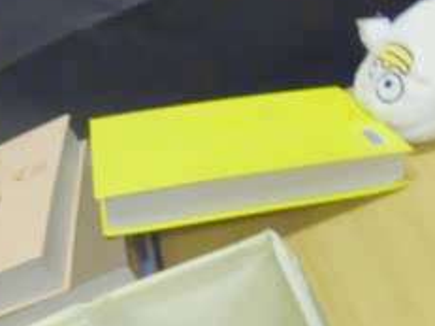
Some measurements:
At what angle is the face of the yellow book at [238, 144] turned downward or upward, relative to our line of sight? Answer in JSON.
{"direction": "up", "degrees": 63}

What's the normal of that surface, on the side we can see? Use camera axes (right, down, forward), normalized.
(-0.03, -0.87, -0.49)

